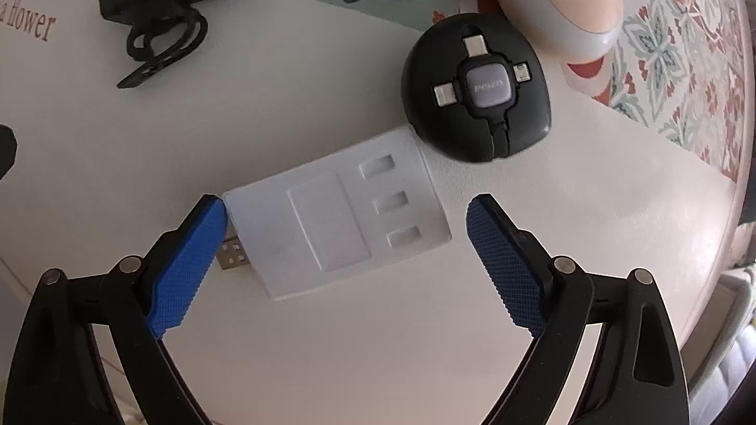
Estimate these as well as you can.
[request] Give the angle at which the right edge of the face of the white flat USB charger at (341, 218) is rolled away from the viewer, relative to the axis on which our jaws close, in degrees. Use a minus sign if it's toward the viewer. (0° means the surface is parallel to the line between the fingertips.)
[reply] -2
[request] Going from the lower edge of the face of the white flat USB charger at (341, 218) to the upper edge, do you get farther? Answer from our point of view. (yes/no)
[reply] no
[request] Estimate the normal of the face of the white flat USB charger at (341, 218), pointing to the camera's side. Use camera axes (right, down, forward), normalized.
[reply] [0.07, 0.32, -0.95]
